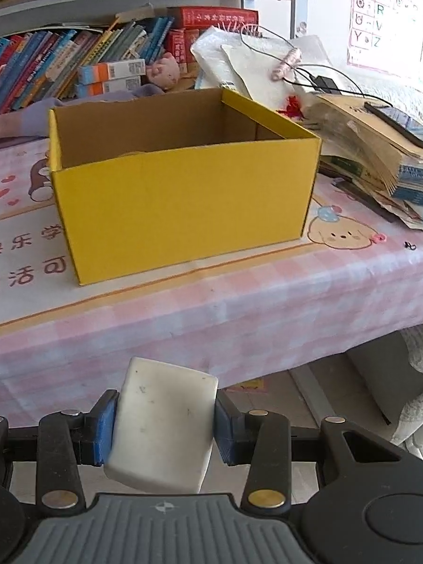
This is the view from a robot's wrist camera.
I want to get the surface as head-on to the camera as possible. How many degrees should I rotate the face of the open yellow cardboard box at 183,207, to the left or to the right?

Turn it left by 22 degrees

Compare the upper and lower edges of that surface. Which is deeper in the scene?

Lower

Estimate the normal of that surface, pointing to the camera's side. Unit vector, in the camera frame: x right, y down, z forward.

(0.37, 0.67, -0.64)

